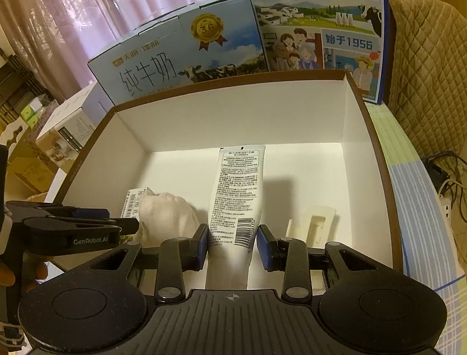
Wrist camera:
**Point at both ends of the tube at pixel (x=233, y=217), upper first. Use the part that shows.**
(x=240, y=142) and (x=226, y=291)

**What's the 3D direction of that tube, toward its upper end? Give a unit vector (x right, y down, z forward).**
x=0.09, y=-0.81, z=0.57

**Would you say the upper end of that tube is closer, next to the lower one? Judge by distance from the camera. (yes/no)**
No.

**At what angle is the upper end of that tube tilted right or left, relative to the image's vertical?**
5° right.

